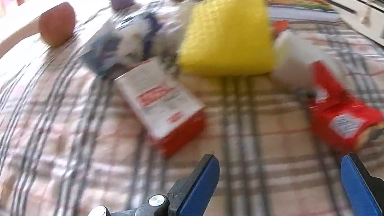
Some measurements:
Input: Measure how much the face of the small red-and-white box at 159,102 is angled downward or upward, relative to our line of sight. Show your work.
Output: Normal (right, down, forward): (-0.12, -0.60, -0.79)
Result: 40 degrees up
